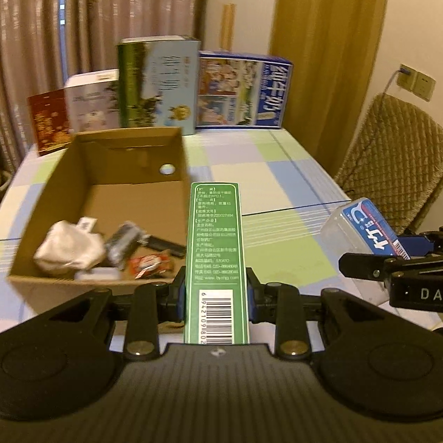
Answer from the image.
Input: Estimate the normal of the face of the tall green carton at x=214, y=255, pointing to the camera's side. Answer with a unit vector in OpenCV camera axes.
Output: x=0.04, y=-0.57, z=-0.82
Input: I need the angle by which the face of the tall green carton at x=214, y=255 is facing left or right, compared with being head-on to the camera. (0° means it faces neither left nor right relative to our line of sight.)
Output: Right by 1 deg
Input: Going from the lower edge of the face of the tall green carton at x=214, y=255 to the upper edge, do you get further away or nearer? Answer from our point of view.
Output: Further away
